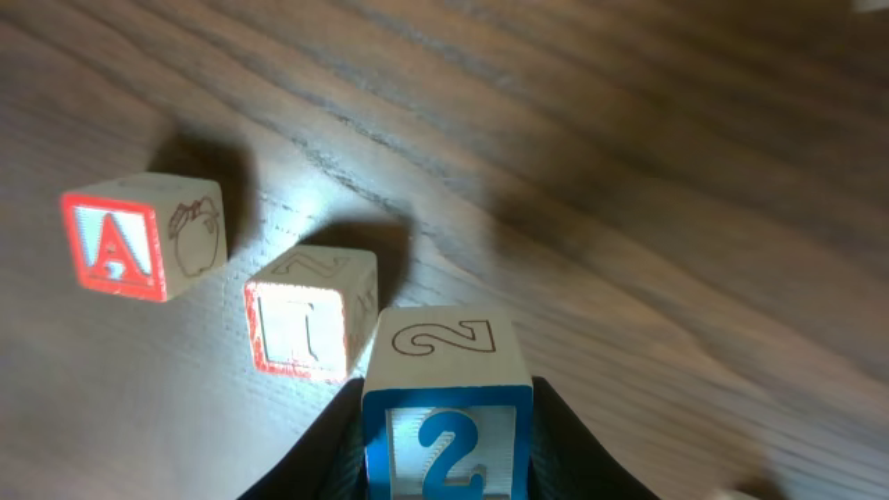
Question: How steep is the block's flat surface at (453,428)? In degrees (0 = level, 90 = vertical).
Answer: 11°.

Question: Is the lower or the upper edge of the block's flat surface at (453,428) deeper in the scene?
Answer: Lower.

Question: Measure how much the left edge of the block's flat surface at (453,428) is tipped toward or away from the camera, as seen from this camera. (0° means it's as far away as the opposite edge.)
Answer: Toward by 3°.

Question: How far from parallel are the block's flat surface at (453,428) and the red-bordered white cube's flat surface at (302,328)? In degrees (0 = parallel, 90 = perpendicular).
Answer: 11°.

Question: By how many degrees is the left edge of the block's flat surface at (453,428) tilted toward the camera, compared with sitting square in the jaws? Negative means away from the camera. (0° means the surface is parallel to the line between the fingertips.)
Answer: 2

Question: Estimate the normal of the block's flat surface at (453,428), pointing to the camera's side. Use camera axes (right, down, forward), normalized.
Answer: (0.03, 0.30, -0.95)

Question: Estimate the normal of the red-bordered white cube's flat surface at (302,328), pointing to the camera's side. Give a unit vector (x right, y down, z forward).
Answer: (-0.15, 0.35, -0.92)

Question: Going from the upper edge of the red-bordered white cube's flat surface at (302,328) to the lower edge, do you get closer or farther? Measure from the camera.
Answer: Farther.

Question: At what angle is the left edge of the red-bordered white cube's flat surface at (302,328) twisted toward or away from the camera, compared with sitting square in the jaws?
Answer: Away by 9°.

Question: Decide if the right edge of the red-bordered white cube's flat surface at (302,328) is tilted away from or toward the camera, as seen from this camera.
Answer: Toward.

